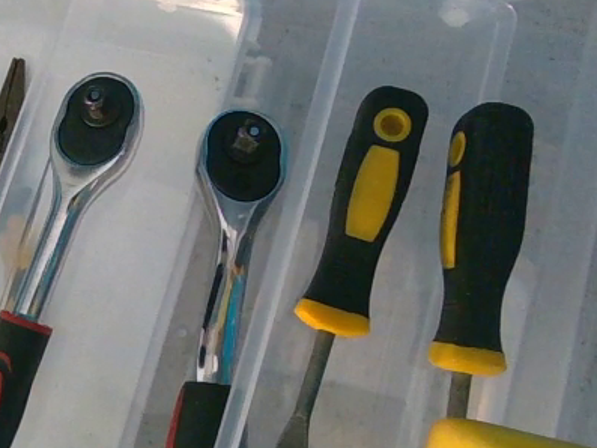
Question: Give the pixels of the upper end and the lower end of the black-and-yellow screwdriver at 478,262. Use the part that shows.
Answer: 497,103 and 458,419

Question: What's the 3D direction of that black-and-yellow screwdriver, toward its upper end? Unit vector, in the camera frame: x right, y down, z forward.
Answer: x=0.15, y=-0.97, z=0.19

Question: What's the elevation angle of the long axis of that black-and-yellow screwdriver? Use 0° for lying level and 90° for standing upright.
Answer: 2 degrees

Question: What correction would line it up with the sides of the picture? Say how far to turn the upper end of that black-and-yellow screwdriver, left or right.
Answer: turn it left by 7 degrees

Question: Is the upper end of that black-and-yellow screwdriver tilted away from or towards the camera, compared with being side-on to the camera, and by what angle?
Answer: away by 10 degrees

